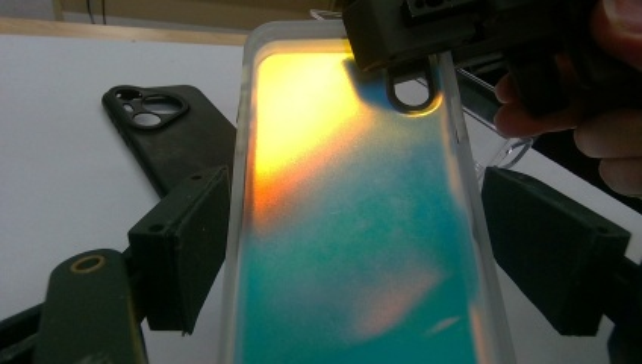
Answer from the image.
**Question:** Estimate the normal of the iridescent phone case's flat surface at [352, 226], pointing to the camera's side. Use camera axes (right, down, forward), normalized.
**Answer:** [-0.06, -0.34, -0.94]

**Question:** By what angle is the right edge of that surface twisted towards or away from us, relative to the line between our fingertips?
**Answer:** towards by 4 degrees

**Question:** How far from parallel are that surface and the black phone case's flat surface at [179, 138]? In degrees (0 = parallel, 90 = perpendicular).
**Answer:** 36 degrees

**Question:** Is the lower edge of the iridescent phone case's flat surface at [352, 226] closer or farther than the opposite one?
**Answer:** closer

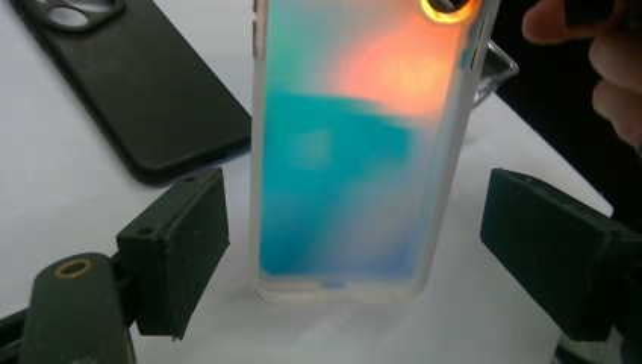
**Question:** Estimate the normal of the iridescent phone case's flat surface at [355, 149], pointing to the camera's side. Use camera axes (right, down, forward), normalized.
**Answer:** [0.16, 0.35, -0.92]

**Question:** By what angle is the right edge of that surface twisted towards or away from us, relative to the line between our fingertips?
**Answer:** away by 9 degrees

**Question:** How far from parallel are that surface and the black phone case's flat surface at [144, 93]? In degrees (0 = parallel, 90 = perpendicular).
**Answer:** 57 degrees

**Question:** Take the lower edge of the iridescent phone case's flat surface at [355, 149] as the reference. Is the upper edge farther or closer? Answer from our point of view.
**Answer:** closer

